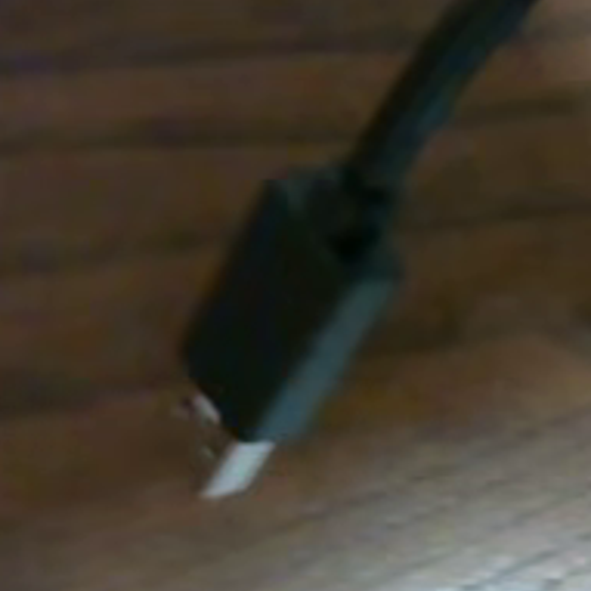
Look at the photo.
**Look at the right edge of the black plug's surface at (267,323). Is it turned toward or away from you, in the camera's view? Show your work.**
Normal (right, down, forward): x=-0.76, y=0.04, z=-0.64
Result: Toward.

